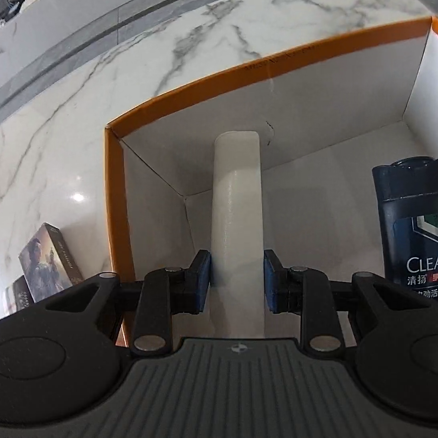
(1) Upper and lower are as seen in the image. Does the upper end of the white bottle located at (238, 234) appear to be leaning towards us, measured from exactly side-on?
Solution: No
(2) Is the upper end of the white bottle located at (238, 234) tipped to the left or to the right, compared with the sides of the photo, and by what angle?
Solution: 1 degree to the left
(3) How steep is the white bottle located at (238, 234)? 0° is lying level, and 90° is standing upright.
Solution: 1 degree
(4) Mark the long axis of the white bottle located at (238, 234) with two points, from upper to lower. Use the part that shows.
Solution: (237, 131) and (239, 337)
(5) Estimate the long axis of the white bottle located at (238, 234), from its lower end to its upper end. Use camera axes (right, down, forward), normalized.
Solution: [0.01, -0.94, 0.34]
